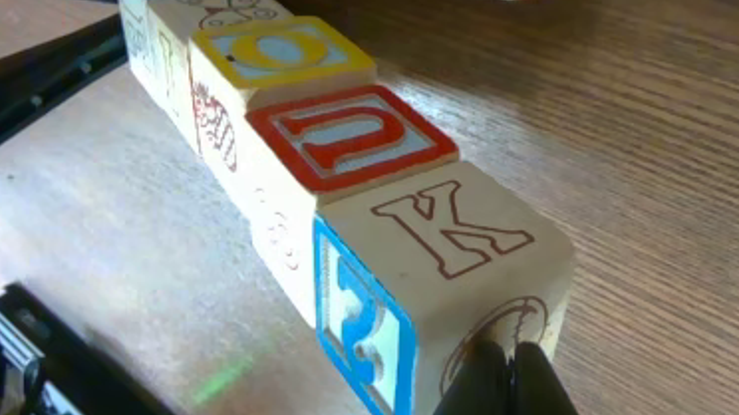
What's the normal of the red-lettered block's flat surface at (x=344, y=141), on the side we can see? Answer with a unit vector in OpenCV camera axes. (0.02, -0.78, -0.62)
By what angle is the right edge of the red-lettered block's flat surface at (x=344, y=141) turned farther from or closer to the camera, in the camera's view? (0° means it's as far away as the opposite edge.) 0 deg
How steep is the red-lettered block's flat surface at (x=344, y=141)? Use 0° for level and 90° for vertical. 89 deg
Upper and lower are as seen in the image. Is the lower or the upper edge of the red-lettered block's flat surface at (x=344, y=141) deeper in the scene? the upper edge
